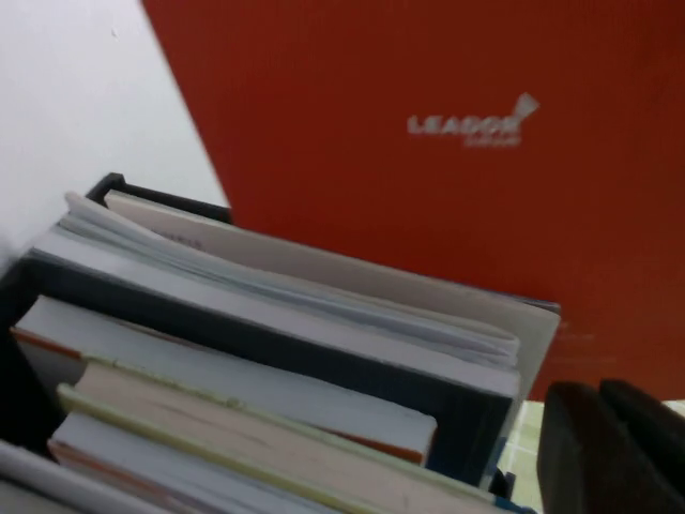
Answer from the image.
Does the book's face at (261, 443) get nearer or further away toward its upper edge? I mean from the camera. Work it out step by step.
Normal (right, down, forward): [0.04, -0.75, -0.66]
Result: Further away
